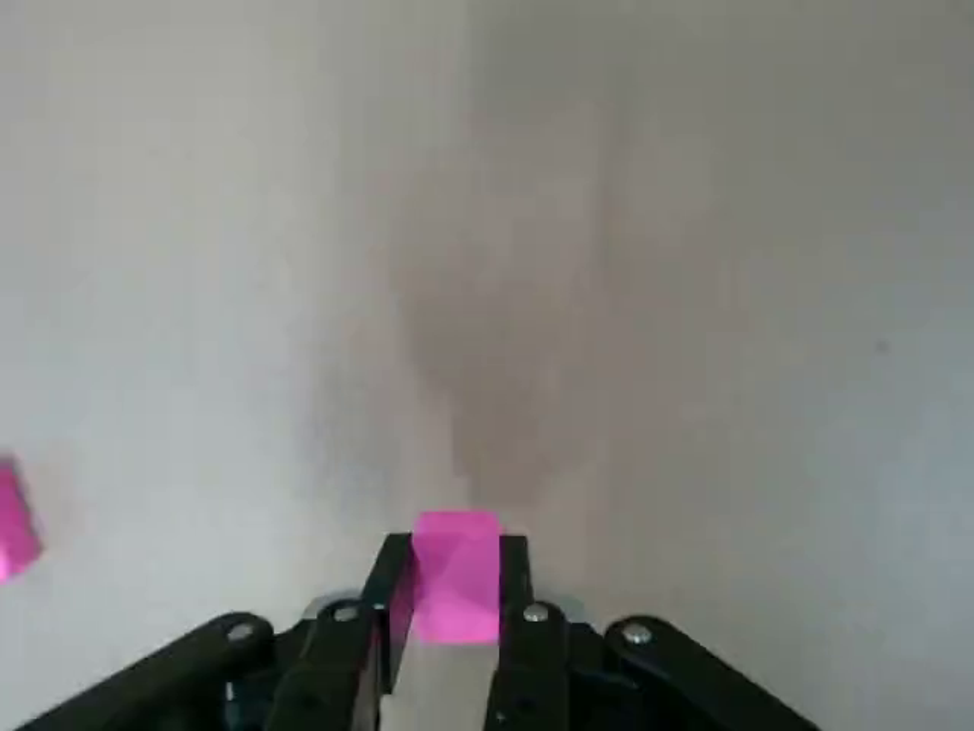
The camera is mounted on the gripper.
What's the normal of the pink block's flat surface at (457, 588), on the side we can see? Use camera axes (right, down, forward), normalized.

[-0.05, 0.21, -0.98]

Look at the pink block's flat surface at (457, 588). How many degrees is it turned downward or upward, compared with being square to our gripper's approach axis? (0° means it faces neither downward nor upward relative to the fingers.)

downward by 5 degrees

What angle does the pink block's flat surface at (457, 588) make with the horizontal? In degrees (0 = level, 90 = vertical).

1 degree

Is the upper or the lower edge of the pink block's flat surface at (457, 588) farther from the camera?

the lower edge

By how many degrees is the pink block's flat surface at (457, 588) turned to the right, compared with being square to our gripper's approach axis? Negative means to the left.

-1

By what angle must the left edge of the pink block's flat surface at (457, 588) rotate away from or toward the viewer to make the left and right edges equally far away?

turn it toward the viewer by 6 degrees

